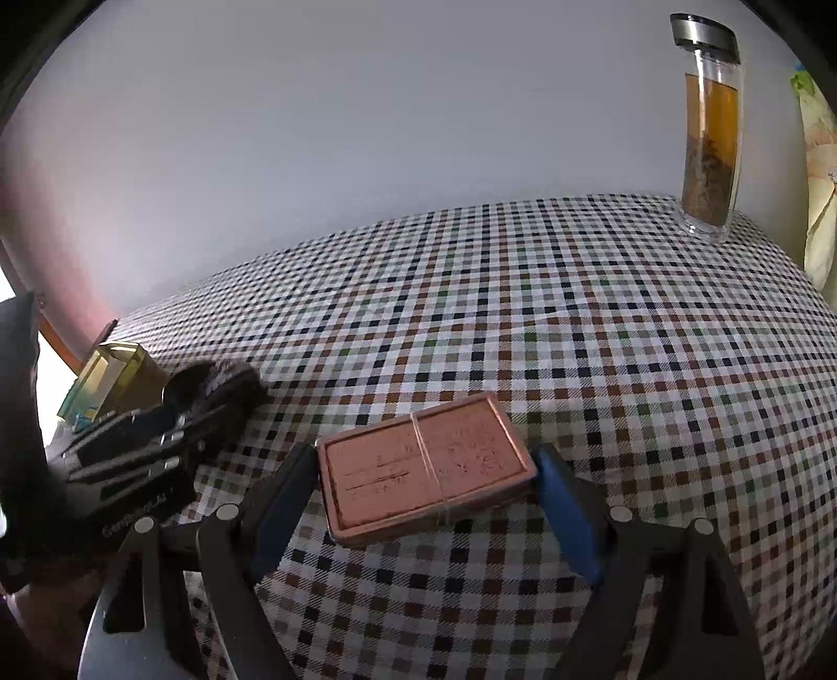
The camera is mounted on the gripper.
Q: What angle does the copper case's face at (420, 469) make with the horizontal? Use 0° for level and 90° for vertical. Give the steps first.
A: Normal (right, down, forward): (-0.08, -0.77, -0.63)
Up: (-0.24, -0.69, -0.68)
Result: 10°
